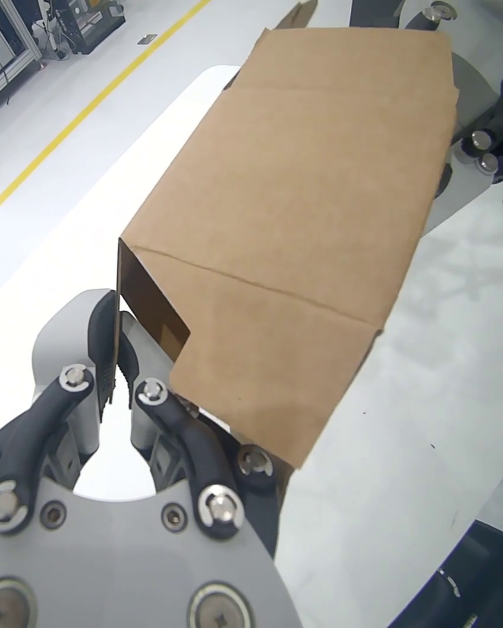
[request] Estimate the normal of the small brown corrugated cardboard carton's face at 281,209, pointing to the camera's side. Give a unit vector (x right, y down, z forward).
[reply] x=0.07, y=-0.38, z=-0.92
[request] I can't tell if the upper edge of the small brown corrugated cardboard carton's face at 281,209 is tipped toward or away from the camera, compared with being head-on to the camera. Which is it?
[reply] Away
